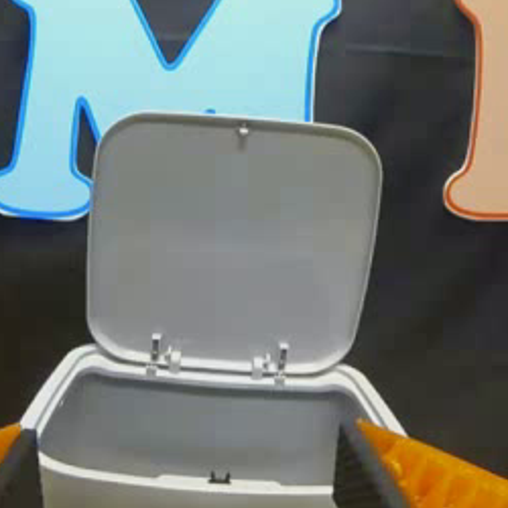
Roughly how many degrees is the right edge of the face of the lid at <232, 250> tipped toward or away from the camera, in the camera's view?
0°
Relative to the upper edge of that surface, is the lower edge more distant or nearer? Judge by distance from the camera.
More distant
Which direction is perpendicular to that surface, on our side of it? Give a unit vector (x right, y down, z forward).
[0.03, 0.34, -0.94]
